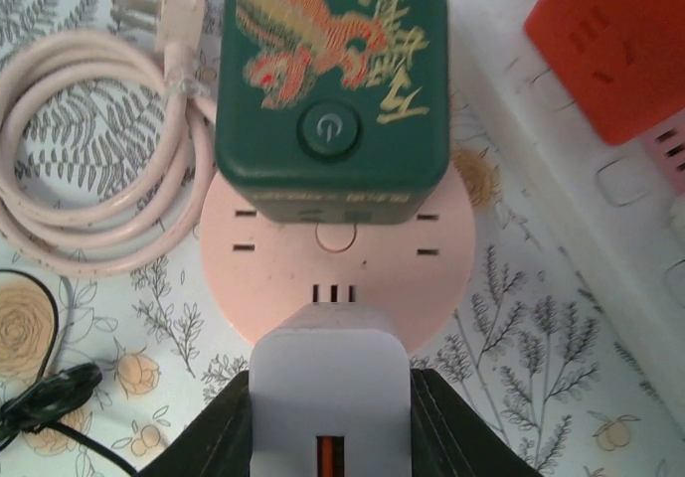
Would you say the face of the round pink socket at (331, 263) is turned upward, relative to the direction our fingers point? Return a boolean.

true

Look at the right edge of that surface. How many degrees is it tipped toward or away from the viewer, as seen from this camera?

toward by 2°

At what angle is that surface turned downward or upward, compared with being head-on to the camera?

up by 3°

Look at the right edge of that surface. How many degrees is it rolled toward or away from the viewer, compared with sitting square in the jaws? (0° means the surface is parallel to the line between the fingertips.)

0°

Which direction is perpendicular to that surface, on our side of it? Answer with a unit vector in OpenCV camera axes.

x=0.00, y=-0.11, z=-0.99

